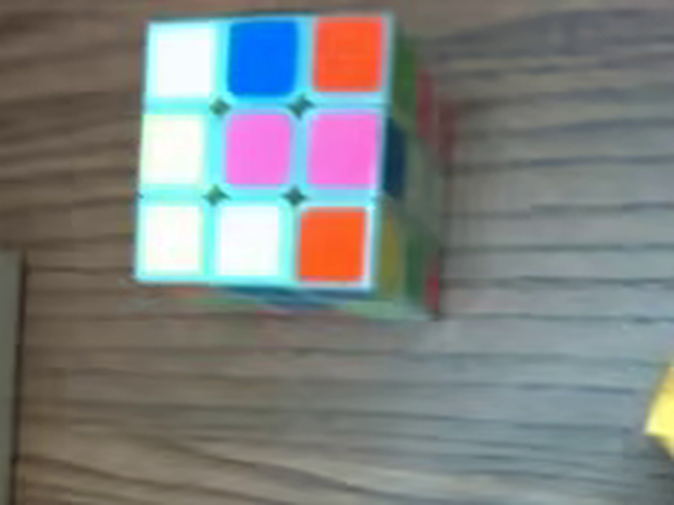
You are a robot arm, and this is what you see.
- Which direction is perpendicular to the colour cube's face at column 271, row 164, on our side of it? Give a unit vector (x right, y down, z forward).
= (-0.35, -0.16, -0.92)
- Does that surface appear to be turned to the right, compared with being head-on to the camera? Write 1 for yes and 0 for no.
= 0
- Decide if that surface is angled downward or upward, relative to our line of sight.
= up
